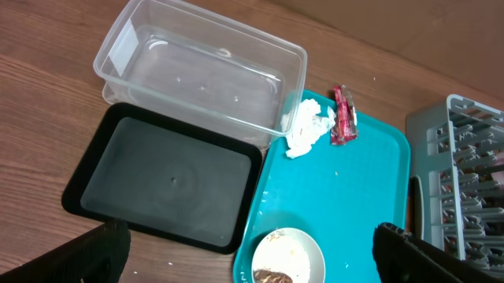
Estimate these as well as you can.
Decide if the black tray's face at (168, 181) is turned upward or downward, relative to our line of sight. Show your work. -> Normal (right, down, forward): [0.23, -0.31, -0.92]
Result: up
